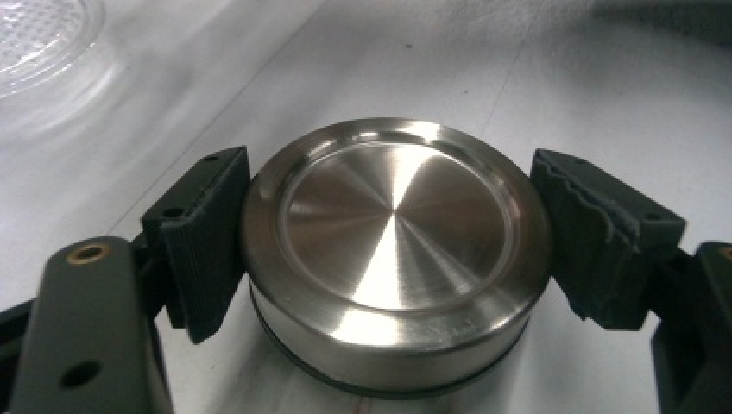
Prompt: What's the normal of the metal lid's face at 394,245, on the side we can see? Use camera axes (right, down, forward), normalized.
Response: x=0.03, y=-0.58, z=-0.81

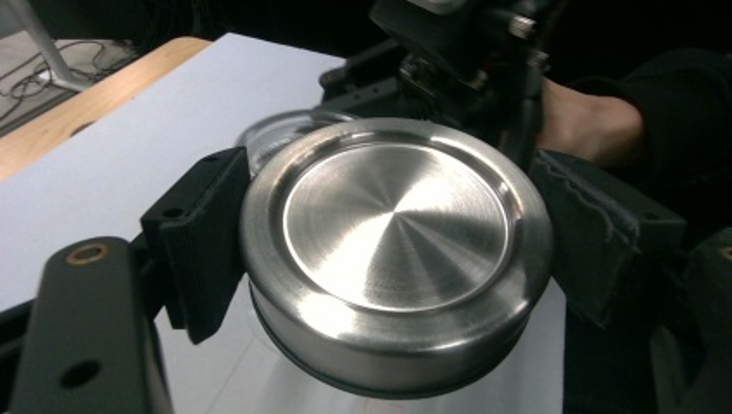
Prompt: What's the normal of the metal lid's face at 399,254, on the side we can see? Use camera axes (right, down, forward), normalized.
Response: x=-0.01, y=-0.66, z=-0.75

